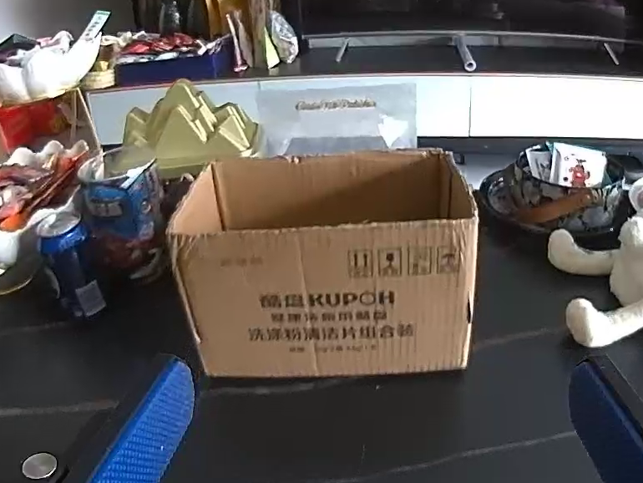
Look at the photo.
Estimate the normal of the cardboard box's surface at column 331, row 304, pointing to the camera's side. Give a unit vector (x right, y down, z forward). (-0.06, 0.52, -0.85)
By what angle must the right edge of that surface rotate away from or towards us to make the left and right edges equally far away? Turn it away from us by 3°.
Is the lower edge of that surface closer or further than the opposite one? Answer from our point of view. Further.
